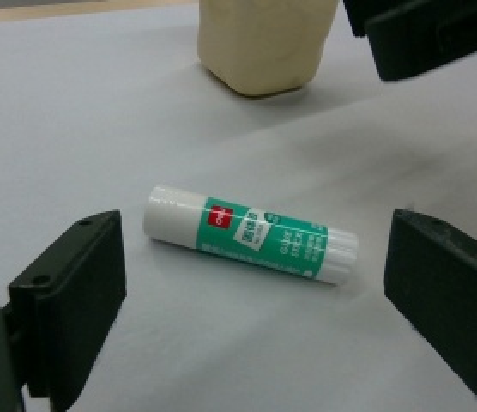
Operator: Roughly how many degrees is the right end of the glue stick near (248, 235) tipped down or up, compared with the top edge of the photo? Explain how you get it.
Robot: Ends: right (355, 262); left (146, 208)
Result: 15 degrees down
